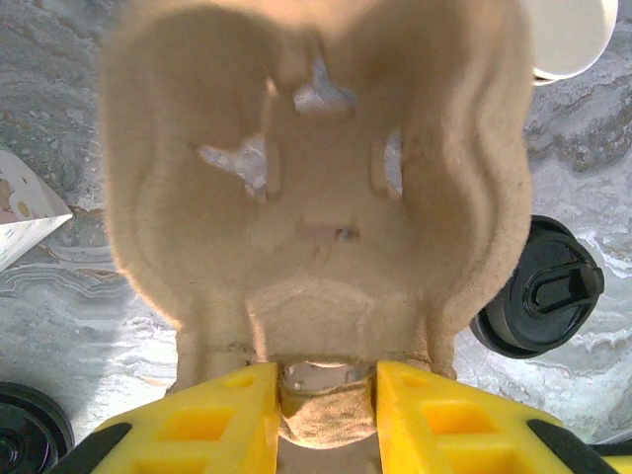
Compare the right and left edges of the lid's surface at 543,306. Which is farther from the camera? the right edge
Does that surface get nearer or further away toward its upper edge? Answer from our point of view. nearer
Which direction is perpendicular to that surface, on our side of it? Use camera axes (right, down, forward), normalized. x=0.25, y=0.08, z=-0.96
